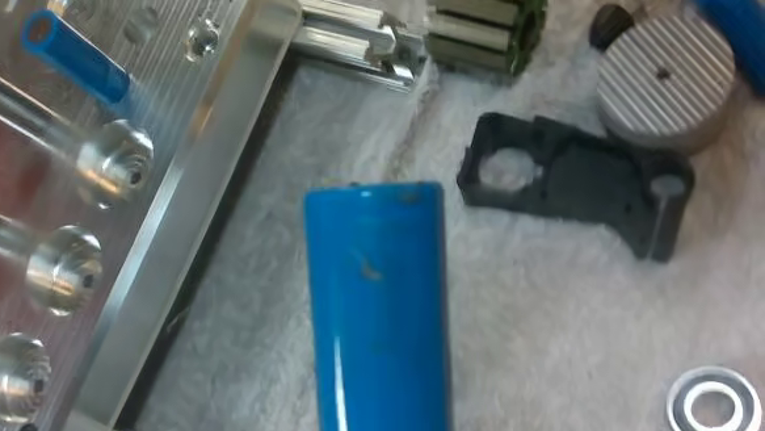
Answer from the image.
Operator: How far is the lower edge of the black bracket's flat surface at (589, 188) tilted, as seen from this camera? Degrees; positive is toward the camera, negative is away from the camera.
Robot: 18
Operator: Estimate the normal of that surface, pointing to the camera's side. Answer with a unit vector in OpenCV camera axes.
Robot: x=-0.34, y=-0.27, z=-0.90
